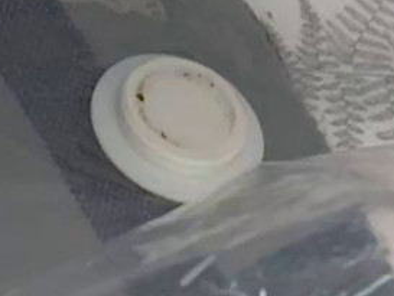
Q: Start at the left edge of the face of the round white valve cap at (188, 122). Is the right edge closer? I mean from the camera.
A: No.
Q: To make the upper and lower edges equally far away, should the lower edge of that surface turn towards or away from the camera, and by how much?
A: Turn it 35° away from the camera.
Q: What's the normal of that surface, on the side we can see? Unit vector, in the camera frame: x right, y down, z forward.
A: [0.37, -0.51, -0.77]
